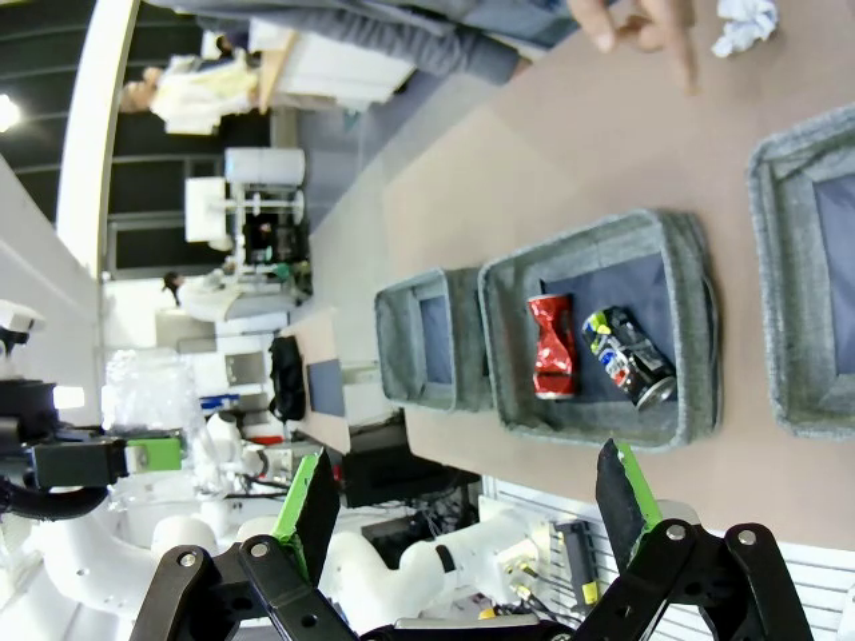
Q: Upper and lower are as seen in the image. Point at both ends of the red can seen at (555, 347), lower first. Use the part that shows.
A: (553, 399) and (555, 296)
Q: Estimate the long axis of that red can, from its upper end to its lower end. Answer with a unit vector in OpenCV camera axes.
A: (-0.02, 1.00, -0.03)
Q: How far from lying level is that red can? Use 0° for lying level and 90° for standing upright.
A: 5°.
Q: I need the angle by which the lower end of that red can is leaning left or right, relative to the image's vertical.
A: 1° left.
